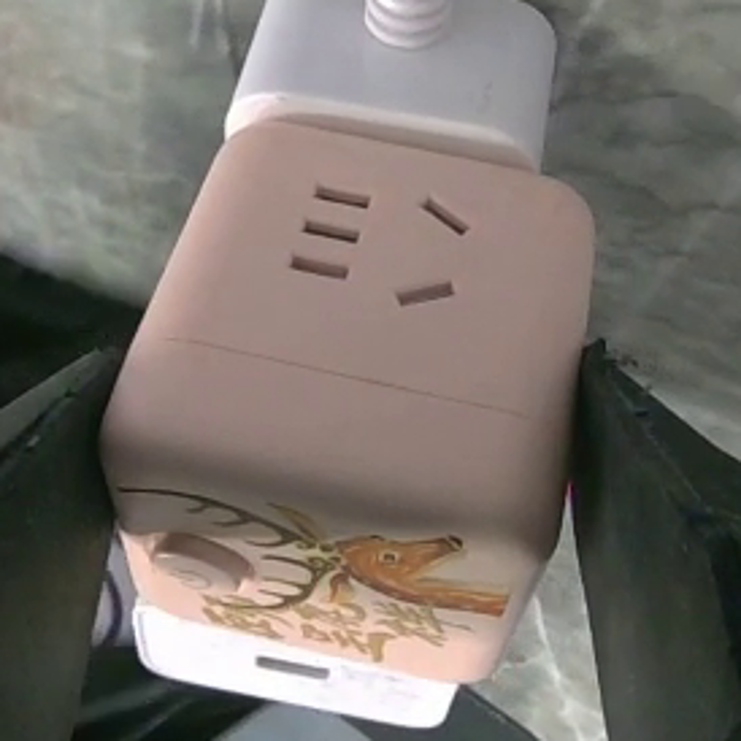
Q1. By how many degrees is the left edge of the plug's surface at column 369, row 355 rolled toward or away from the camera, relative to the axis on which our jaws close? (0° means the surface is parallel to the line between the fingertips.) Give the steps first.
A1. Normal (right, down, forward): x=0.05, y=-0.49, z=-0.87
Line between the fingertips: x=1.00, y=0.00, z=-0.02
Result: 4 degrees toward

